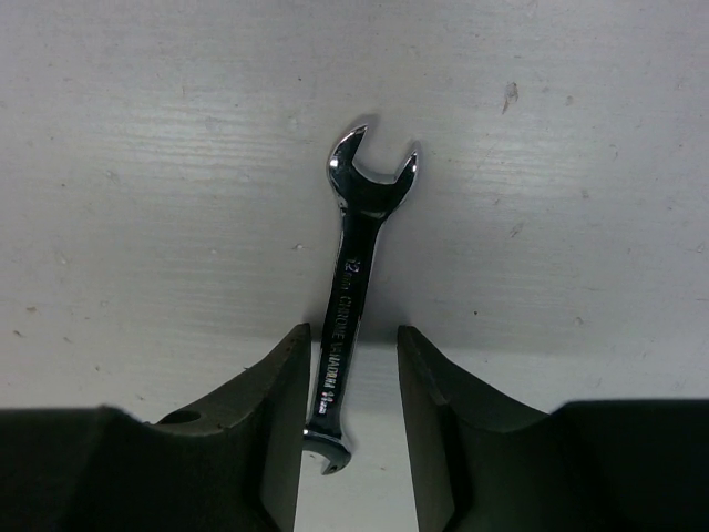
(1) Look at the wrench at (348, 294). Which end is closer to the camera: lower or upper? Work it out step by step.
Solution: Ends: upper (380, 123); lower (314, 472)
Axis, lower to upper (right, down, forward): x=0.16, y=-0.85, z=-0.51
Result: upper
